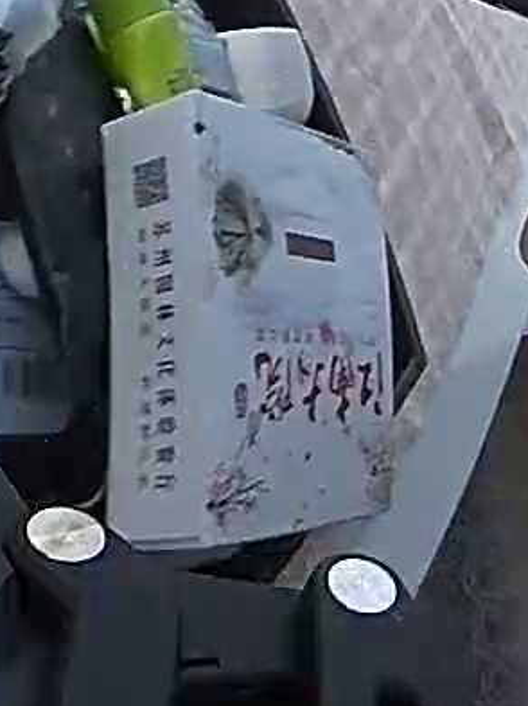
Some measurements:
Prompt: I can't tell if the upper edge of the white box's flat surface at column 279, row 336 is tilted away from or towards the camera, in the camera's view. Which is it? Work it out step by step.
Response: Normal (right, down, forward): x=0.84, y=-0.12, z=-0.52
Result: Away.

